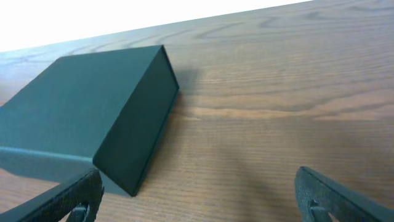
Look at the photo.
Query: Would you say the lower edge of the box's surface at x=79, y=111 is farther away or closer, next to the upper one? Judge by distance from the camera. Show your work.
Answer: Normal (right, down, forward): x=-0.22, y=-0.67, z=-0.71
Result: closer
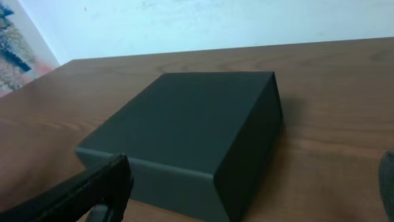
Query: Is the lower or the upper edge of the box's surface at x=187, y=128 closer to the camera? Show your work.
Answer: Normal (right, down, forward): x=-0.32, y=-0.79, z=-0.53
Result: the lower edge
